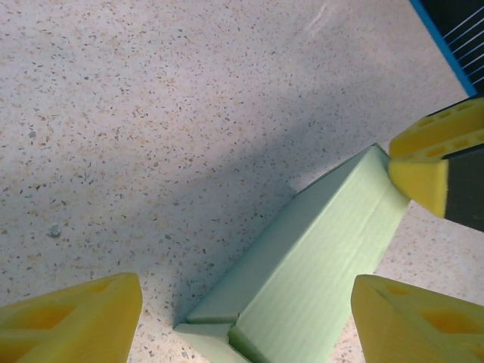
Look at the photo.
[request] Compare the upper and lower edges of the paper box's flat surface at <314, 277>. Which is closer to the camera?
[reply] The lower edge.
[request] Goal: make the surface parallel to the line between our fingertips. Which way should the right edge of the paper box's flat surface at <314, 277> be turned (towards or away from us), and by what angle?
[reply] Turn it towards us by 23 degrees.
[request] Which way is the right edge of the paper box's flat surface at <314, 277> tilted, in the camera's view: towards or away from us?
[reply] Away from us.
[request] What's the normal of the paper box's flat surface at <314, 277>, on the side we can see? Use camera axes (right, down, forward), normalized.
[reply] (0.37, -0.40, -0.84)
